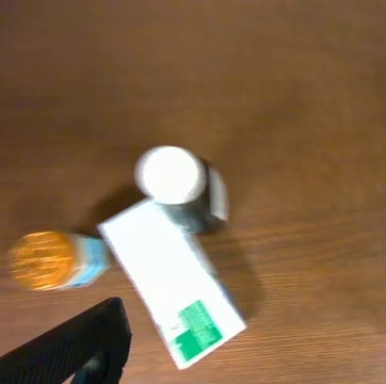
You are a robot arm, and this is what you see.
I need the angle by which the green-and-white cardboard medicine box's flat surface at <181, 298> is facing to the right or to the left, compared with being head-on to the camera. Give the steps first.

Normal (right, down, forward): x=-0.20, y=-0.16, z=-0.97
Result: left by 13 deg

